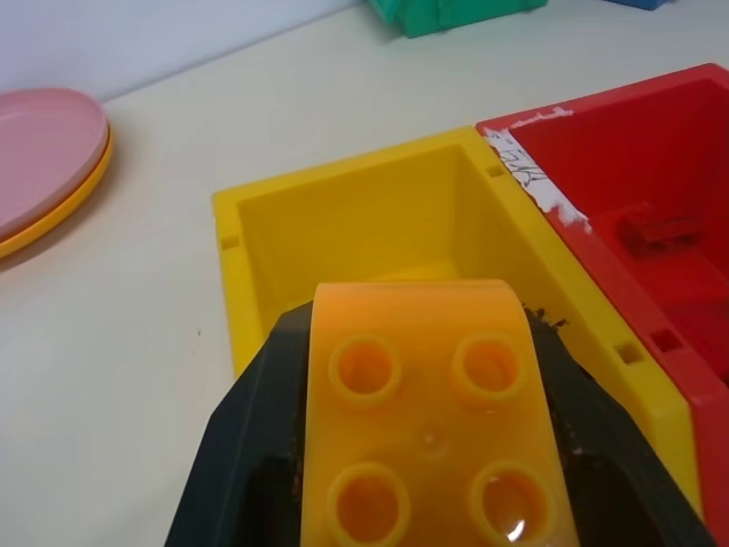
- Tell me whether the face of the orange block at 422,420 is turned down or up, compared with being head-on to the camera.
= Up.
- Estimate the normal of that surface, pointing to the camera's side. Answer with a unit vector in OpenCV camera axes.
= [-0.01, -0.55, -0.84]
